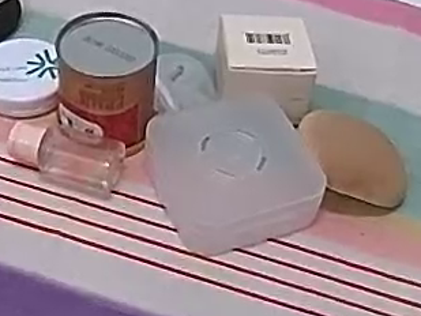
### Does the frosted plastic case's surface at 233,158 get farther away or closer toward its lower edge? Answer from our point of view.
closer

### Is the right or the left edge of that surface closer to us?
the left edge

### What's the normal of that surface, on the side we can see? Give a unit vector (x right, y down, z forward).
x=0.10, y=-0.67, z=-0.74

